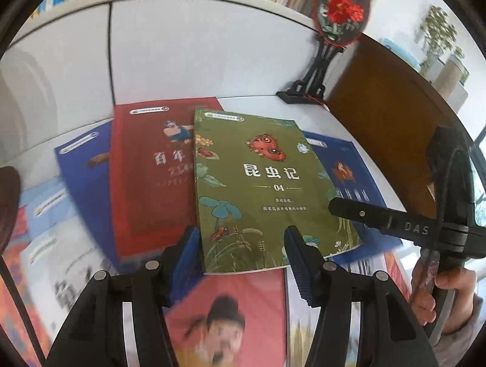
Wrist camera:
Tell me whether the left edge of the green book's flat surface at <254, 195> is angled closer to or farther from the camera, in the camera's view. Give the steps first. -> Normal (right, down, forward): (0.28, -0.62, -0.74)
Result: closer
